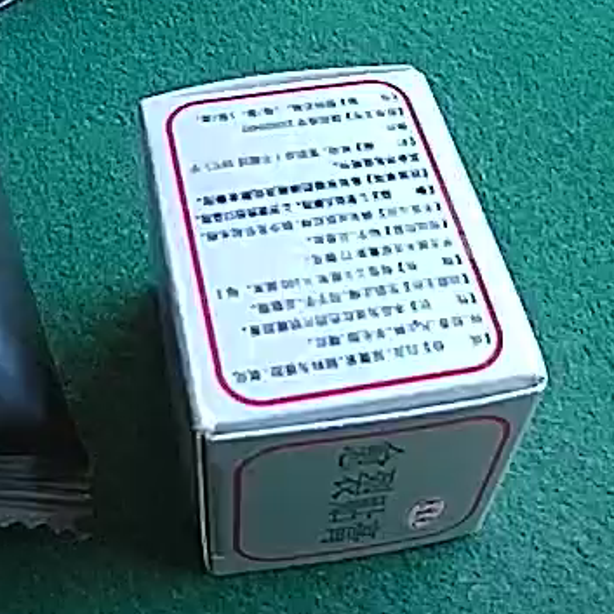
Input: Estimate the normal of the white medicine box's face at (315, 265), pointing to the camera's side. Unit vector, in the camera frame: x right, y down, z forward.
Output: [0.05, -0.57, -0.82]
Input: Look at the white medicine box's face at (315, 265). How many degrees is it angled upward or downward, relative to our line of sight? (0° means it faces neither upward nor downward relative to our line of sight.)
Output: upward by 37 degrees
